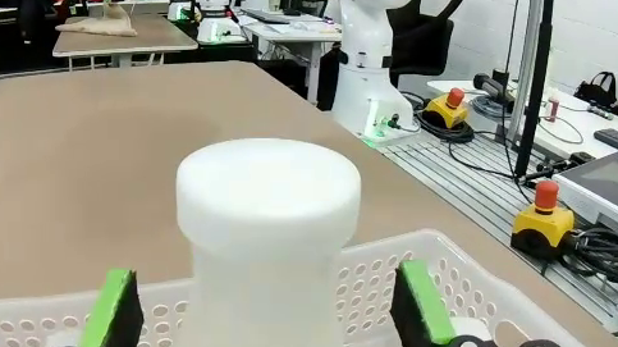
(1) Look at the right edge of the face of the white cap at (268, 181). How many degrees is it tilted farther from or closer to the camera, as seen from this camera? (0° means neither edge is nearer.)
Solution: Farther from the camera by 7°
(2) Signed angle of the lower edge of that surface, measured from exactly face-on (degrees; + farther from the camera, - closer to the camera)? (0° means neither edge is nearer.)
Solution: -61
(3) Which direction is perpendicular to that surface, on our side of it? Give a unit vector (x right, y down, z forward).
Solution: [0.10, -0.88, -0.47]
